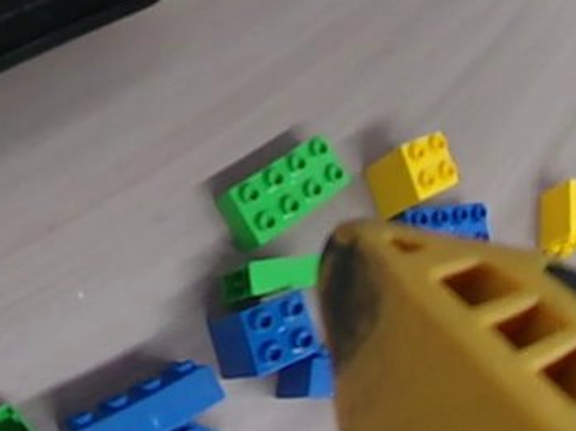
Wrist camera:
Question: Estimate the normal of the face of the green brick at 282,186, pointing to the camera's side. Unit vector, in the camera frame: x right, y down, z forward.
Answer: x=0.45, y=-0.21, z=-0.87

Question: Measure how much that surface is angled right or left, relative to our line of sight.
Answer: right by 27 degrees

